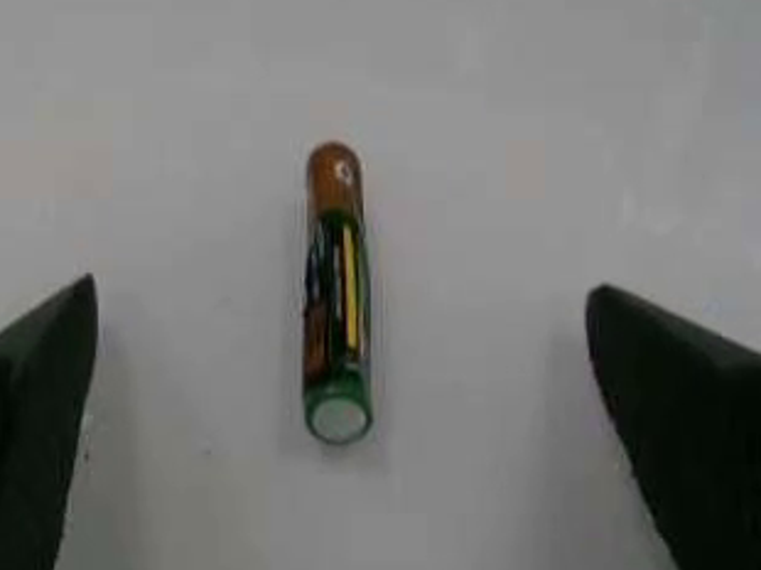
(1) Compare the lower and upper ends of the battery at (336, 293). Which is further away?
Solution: The upper end
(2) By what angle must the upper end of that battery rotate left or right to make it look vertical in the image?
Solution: Turn it 1 deg right
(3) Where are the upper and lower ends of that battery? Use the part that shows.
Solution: (333, 143) and (338, 443)
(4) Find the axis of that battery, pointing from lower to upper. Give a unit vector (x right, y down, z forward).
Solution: x=-0.05, y=-0.76, z=0.65
